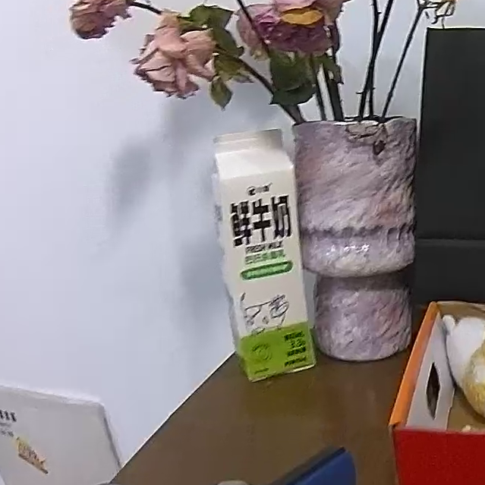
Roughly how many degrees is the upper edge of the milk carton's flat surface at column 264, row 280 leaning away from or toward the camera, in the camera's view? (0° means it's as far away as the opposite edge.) 13 deg toward
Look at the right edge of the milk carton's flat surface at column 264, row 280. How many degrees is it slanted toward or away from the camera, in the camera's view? 13 deg away
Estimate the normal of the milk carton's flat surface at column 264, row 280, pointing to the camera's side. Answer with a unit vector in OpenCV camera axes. (0.17, 0.16, -0.97)
